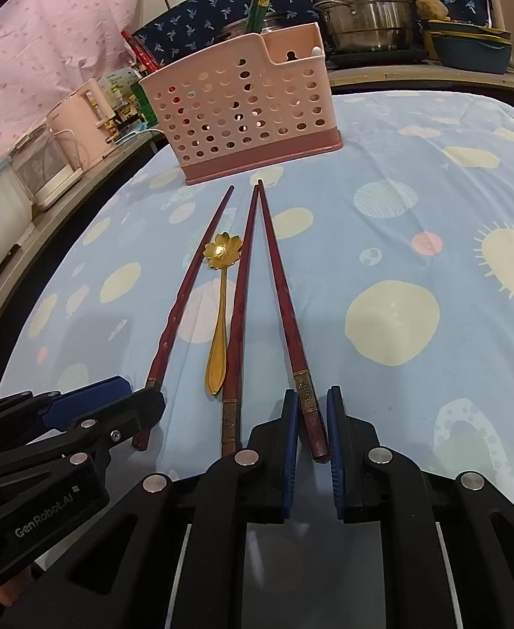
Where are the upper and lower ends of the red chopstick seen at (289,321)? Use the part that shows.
(259,179) and (323,462)

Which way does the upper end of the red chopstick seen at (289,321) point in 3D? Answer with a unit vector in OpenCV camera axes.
[-0.10, -0.74, 0.66]

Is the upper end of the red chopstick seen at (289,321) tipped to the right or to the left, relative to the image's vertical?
Left.

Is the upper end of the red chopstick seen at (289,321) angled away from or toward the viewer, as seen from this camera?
Away.

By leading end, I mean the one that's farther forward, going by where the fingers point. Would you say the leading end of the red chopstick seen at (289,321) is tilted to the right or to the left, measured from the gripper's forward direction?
Left.

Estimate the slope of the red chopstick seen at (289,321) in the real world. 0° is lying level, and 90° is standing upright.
0°.

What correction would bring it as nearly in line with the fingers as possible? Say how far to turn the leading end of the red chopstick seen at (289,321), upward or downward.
Turn it 37° down.

